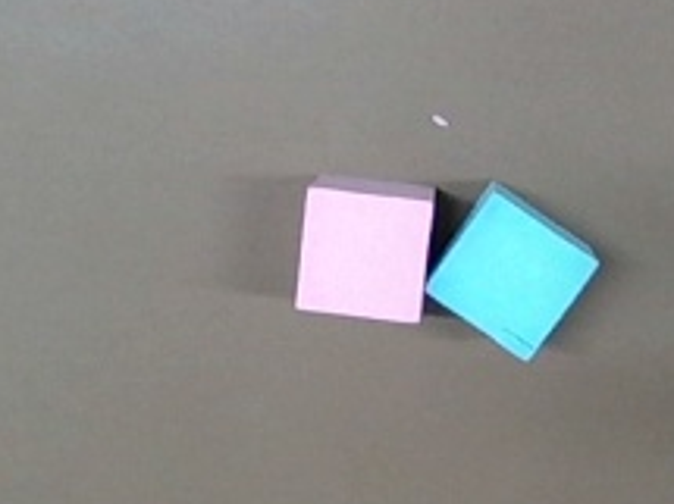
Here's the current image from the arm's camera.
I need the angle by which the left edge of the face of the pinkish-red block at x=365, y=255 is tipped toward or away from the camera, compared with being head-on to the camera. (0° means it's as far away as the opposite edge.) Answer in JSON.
{"direction": "away", "degrees": 5}

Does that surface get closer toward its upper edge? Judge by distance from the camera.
Yes.

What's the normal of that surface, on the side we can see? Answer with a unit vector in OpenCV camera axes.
(-0.11, 0.17, -0.98)

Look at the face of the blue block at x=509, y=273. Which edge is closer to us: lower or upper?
Upper.

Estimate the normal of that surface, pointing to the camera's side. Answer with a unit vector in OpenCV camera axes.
(-0.09, 0.15, -0.98)

